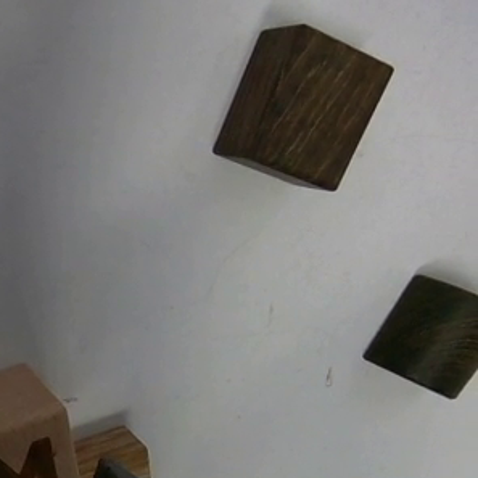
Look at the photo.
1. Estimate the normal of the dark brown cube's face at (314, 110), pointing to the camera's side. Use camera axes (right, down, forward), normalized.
(0.55, 0.20, -0.81)
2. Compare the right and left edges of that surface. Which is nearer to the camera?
The left edge
